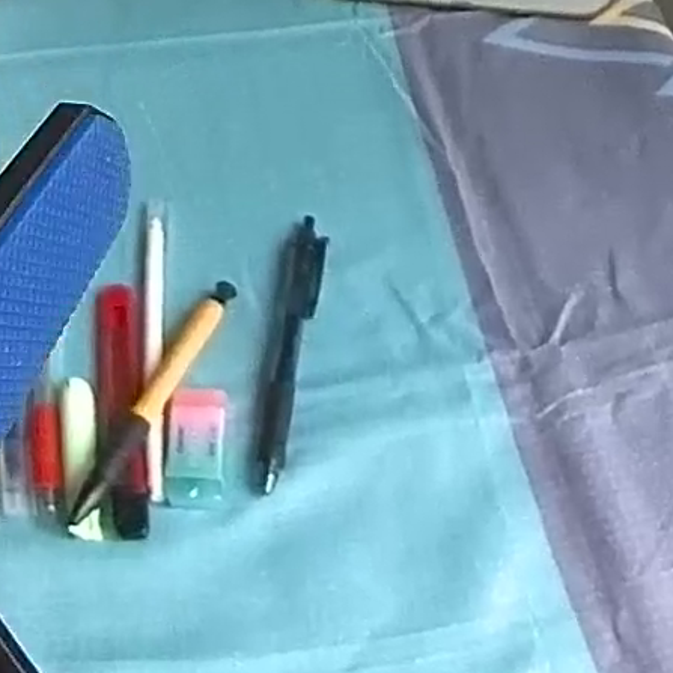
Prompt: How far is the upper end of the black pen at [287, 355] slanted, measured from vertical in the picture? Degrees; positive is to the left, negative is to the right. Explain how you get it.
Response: Ends: upper [313, 217]; lower [263, 493]
Result: -10

